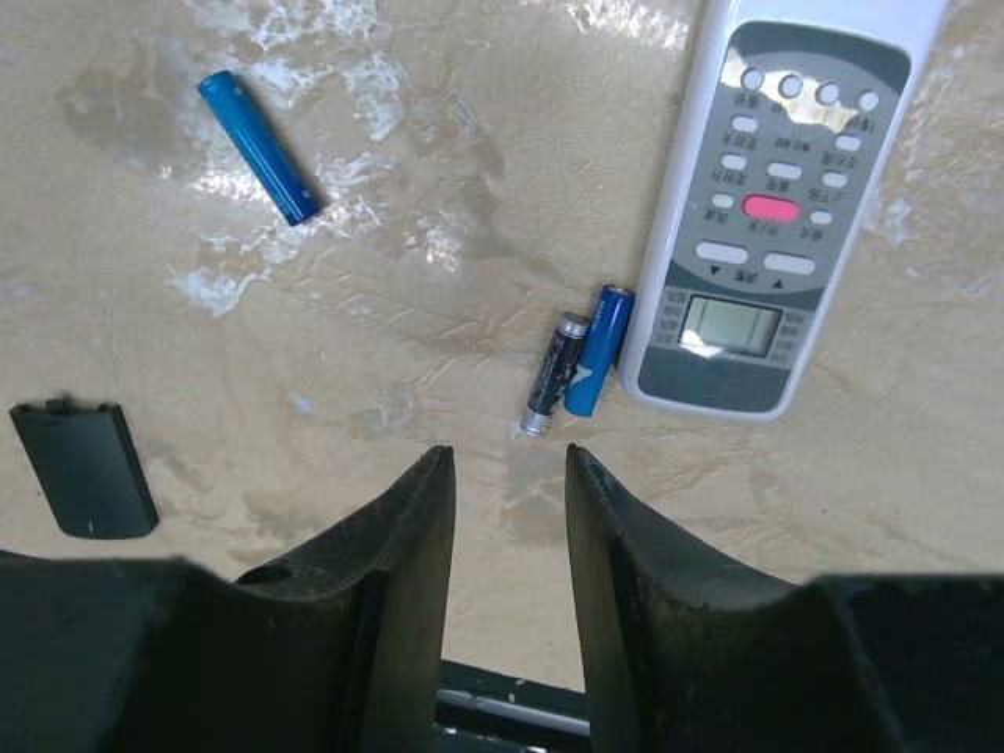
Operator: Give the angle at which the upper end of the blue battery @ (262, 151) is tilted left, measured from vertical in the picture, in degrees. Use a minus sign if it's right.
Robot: 33
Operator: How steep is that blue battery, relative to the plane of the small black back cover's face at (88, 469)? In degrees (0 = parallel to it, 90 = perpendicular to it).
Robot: 1 degree
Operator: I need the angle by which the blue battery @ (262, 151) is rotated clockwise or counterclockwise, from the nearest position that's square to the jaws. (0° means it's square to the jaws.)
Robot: Counterclockwise by 31 degrees
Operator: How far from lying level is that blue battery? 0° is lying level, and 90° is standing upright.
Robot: 1 degree
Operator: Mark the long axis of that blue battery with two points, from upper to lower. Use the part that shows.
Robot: (212, 75) and (307, 219)
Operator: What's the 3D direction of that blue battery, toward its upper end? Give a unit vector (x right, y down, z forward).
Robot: x=-0.48, y=-0.81, z=-0.34
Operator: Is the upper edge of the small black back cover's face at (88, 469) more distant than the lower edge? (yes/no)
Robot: No
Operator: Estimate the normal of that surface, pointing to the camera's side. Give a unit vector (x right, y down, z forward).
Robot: x=-0.03, y=0.42, z=-0.91
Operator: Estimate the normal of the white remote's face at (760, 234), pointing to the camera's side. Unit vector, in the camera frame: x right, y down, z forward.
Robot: x=-0.06, y=0.44, z=-0.90
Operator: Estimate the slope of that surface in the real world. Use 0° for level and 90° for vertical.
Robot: 1 degree
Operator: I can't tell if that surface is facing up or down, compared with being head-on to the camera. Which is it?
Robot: Down
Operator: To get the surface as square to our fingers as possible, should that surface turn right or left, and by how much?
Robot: Turn it right by 3 degrees
